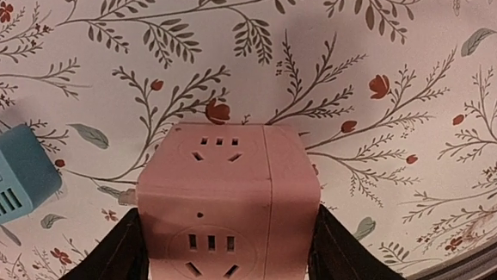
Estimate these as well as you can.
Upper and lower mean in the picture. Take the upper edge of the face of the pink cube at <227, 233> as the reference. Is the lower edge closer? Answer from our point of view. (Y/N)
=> N
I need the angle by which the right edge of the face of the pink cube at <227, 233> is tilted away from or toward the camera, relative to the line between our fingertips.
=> 2° toward
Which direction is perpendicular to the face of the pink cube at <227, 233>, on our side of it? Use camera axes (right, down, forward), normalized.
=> (0.05, 0.28, -0.96)
